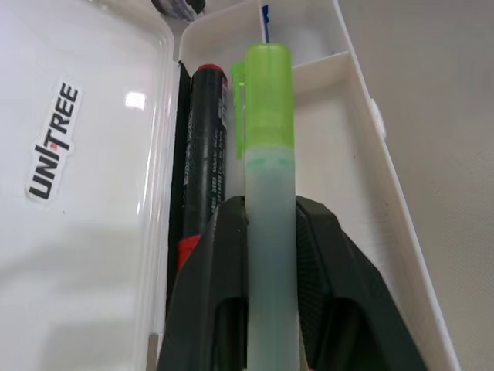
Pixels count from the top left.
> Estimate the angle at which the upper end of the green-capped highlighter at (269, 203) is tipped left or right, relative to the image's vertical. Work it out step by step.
Ends: upper (262, 43); lower (275, 370)
Result: left by 2°
